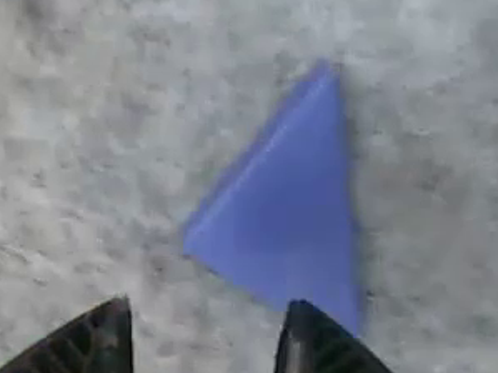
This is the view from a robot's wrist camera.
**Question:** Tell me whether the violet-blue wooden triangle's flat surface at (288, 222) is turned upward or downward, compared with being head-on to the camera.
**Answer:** down

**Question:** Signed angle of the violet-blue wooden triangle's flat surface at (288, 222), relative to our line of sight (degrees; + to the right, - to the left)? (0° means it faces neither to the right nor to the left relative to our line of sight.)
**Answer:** 3

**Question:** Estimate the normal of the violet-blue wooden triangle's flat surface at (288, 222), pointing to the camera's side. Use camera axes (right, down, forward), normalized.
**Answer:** [0.01, 0.48, -0.88]

